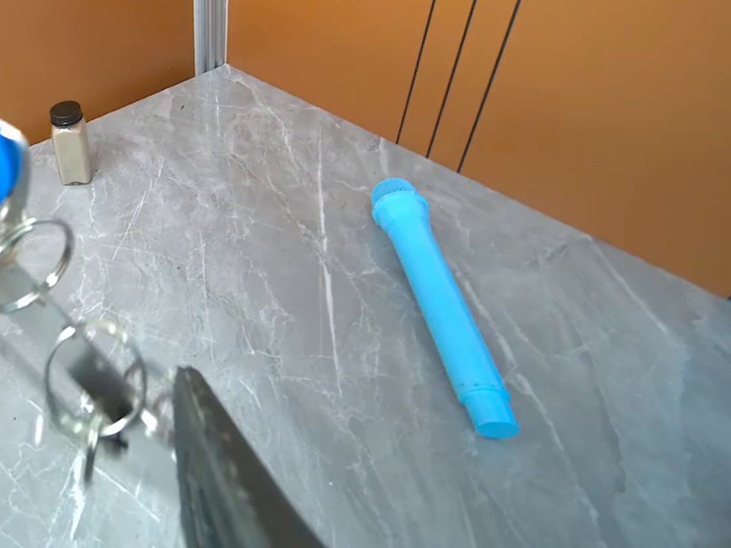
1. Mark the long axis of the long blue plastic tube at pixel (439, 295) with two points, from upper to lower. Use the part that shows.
(389, 179) and (500, 438)
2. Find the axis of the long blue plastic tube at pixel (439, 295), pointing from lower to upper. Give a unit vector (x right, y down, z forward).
(-0.17, -0.79, 0.58)
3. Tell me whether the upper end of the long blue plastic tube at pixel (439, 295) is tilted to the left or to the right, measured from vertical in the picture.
Left
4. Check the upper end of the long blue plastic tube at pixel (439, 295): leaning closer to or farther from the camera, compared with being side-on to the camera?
Farther
